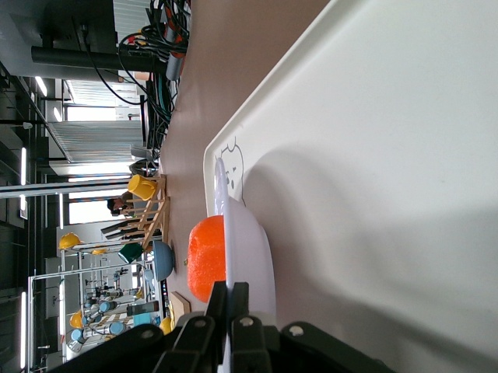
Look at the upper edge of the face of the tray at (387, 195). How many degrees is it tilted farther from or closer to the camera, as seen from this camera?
closer to the camera by 7°
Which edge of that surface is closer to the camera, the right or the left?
the right edge
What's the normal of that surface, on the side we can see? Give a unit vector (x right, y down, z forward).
[-0.93, 0.07, -0.35]
